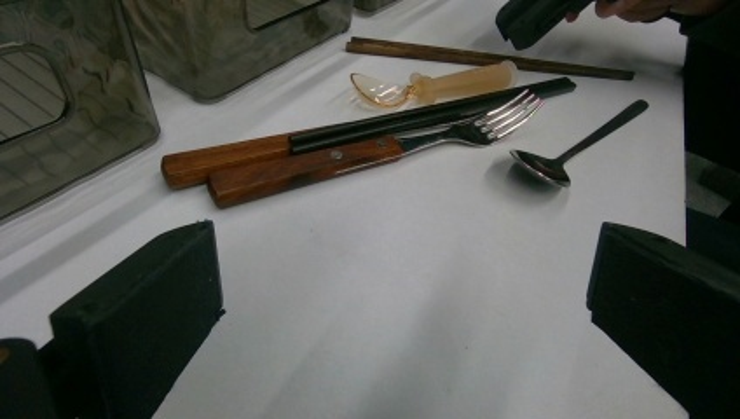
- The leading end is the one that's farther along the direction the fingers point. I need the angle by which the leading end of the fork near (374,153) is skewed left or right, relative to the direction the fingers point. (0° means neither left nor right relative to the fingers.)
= right by 59 degrees
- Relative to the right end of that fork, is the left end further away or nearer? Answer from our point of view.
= nearer
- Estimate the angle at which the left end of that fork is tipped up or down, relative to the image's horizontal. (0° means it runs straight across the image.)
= down by 13 degrees
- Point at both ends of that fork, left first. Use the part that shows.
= (210,192) and (544,114)
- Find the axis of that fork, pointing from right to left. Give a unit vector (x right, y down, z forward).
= (-0.85, 0.26, -0.45)
